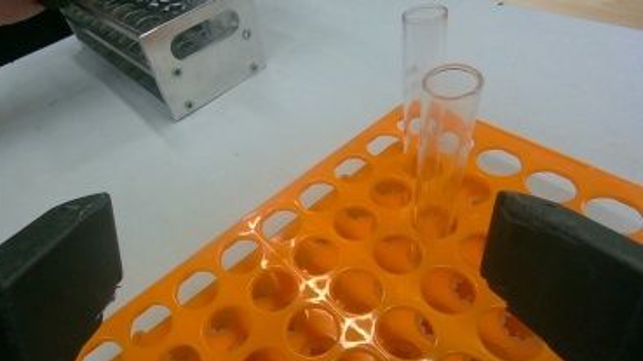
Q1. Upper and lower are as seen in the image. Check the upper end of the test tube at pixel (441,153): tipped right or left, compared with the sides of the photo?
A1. Right

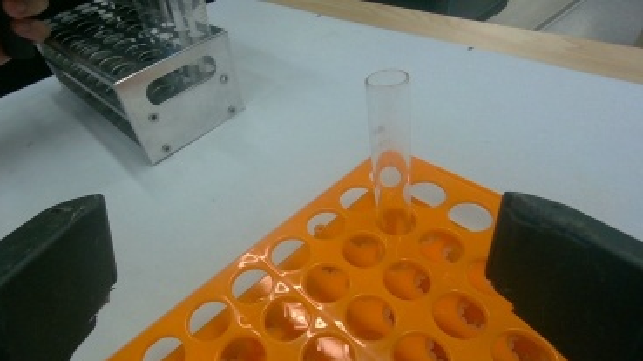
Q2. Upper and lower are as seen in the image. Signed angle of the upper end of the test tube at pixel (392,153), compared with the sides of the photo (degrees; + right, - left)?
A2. -3

